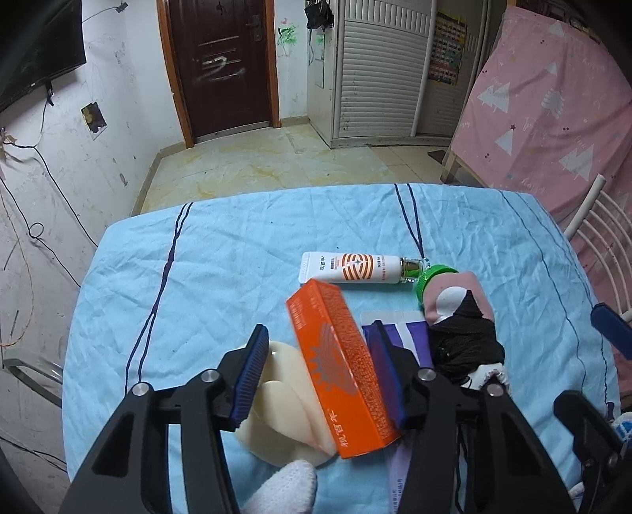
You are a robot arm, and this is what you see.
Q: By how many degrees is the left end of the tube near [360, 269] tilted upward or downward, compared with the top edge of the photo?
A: up by 2 degrees
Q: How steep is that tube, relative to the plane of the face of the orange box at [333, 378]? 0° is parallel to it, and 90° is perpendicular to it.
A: 30 degrees
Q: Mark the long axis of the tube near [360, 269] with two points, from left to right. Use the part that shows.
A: [298, 266] and [422, 271]
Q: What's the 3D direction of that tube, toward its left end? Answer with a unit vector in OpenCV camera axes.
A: x=-0.98, y=-0.03, z=0.20
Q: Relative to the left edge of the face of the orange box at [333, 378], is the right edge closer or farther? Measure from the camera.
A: closer
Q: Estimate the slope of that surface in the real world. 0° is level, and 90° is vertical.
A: 41 degrees
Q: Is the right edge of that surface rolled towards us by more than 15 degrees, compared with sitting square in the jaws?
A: yes
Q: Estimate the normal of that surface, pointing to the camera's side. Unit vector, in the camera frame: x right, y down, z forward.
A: x=-0.63, y=-0.35, z=-0.69
